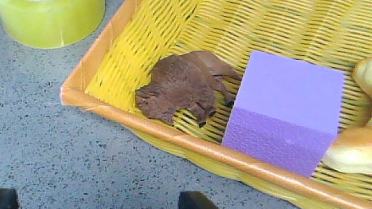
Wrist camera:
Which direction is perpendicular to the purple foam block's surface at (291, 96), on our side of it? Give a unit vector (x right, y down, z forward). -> x=0.12, y=-0.66, z=-0.74
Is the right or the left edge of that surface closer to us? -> left
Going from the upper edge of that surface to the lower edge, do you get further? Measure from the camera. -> no
